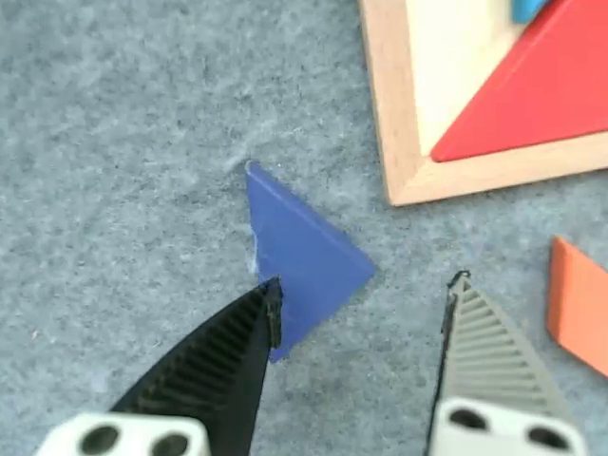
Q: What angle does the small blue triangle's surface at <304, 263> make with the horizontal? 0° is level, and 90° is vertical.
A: 6°
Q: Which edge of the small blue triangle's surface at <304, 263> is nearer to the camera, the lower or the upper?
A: upper
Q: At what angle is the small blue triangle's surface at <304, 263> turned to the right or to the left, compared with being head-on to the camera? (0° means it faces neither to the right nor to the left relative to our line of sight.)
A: 8° left
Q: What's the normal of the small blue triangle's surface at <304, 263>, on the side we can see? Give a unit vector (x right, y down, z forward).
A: [-0.12, 0.41, -0.90]
